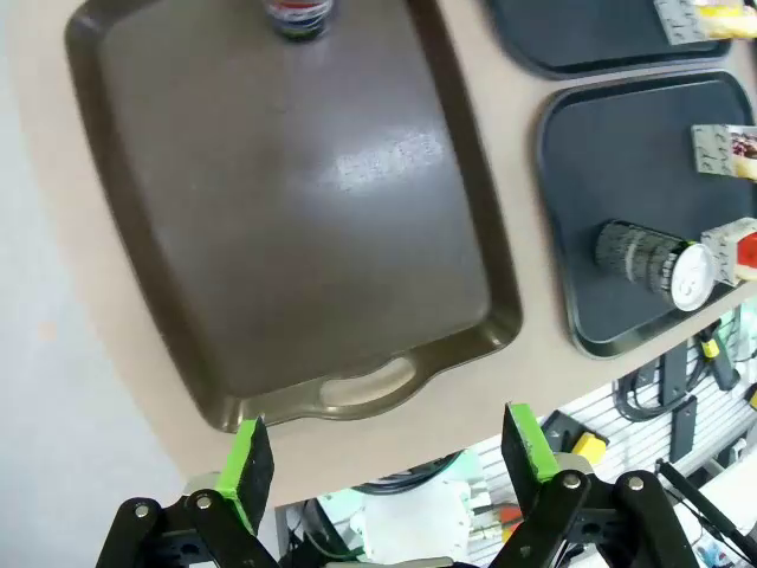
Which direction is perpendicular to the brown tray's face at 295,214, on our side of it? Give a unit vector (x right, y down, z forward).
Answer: [0.14, 0.27, -0.95]
